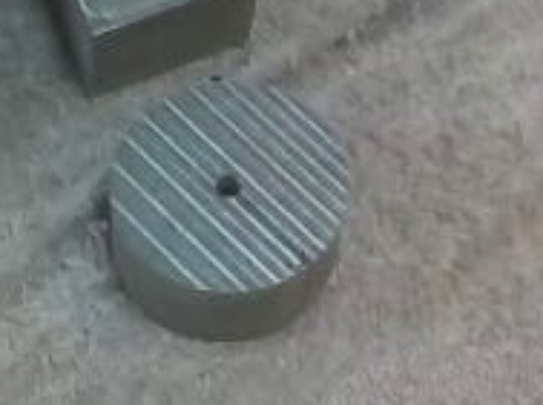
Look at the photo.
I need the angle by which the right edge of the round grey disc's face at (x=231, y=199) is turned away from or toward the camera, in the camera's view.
away by 2 deg
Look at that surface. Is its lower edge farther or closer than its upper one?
closer
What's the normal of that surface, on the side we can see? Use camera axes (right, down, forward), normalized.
x=0.05, y=-0.40, z=-0.92
